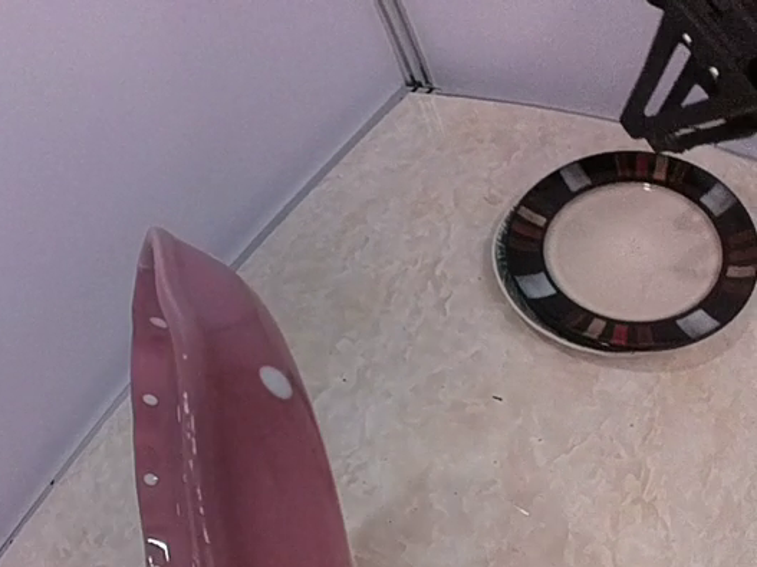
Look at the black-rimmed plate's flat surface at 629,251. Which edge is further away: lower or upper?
The upper edge.
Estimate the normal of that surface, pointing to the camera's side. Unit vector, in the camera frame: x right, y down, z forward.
[-0.36, -0.61, -0.70]
